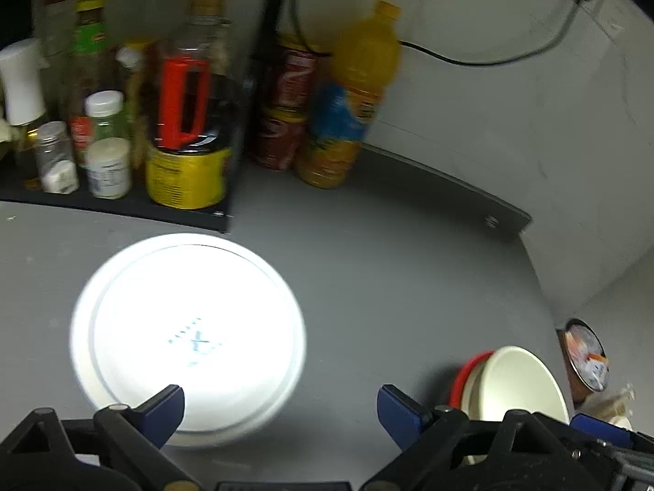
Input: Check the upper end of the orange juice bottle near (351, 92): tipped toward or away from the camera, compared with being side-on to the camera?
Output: Toward.
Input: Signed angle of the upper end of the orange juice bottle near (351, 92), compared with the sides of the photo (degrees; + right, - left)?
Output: 22
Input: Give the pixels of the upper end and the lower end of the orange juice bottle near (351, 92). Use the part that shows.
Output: (388, 2) and (314, 185)
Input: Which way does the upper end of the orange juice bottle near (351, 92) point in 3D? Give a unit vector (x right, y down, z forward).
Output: x=0.34, y=-0.69, z=-0.64
